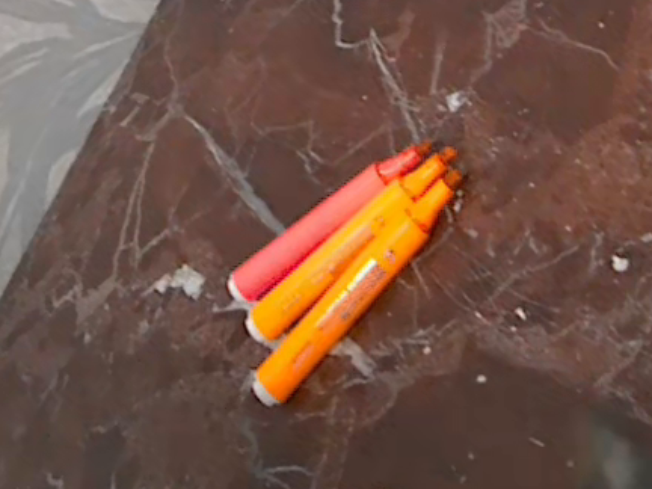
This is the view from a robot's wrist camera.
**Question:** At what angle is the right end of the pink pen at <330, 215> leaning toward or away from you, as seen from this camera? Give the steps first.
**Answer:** Ends: right <425, 138>; left <232, 295>
Axis, left to right (right, down, forward): [0.72, -0.52, -0.47]
Result: Toward by 27 degrees

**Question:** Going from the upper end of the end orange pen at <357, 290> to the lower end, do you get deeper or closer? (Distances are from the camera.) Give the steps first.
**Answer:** Ends: lower <258, 399>; upper <451, 187>
Axis, upper to lower (right, down, forward): [-0.69, 0.68, 0.26]
Result: Deeper

